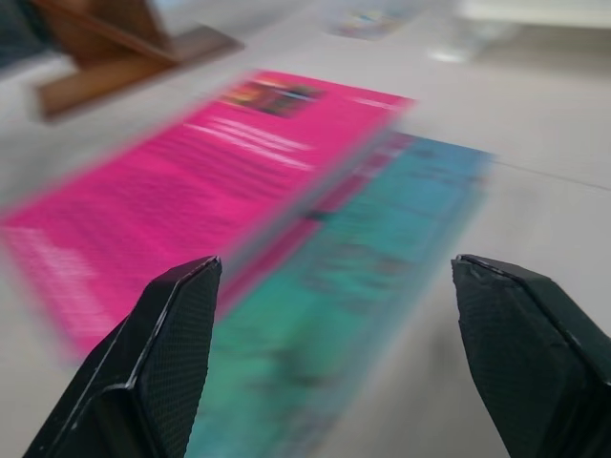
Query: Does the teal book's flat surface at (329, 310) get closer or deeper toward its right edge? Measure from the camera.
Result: closer
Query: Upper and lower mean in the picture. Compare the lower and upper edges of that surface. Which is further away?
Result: upper
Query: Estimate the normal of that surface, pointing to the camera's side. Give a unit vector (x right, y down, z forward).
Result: [-0.21, -0.76, -0.61]
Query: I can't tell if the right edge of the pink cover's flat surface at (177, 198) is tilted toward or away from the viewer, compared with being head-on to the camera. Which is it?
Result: toward
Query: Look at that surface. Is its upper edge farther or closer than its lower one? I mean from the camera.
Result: farther
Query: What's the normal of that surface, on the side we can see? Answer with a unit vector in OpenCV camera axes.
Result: [-0.19, -0.69, -0.70]
